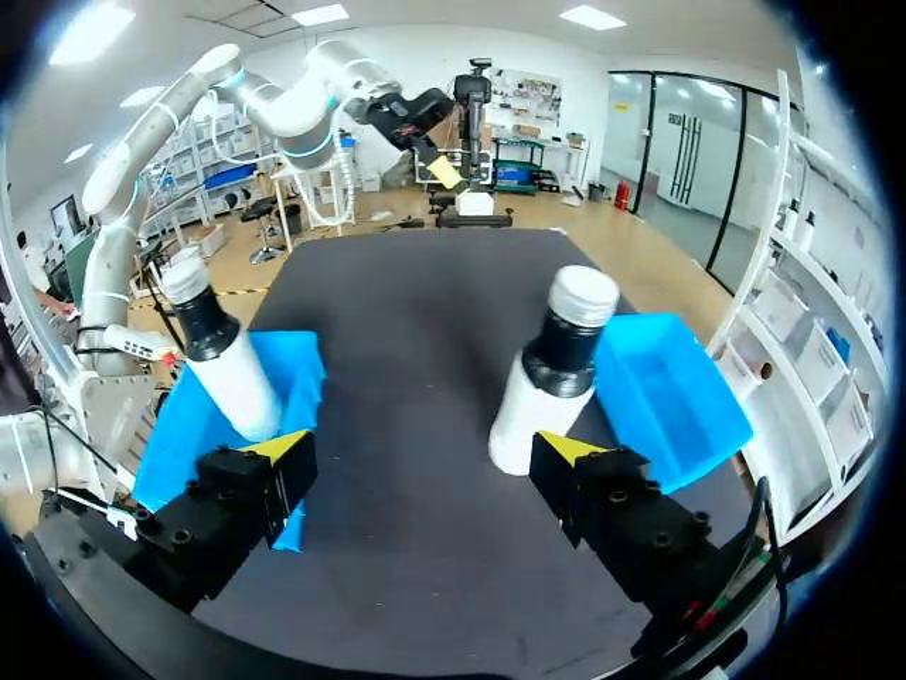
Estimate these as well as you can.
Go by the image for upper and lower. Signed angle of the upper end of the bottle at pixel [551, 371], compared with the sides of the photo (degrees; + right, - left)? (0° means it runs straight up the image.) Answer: 27
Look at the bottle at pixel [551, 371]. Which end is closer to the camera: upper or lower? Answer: Upper
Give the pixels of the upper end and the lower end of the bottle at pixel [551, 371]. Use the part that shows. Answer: [596, 269] and [496, 468]
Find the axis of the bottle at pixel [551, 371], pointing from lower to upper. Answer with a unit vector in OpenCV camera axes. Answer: x=0.16, y=-0.77, z=-0.61
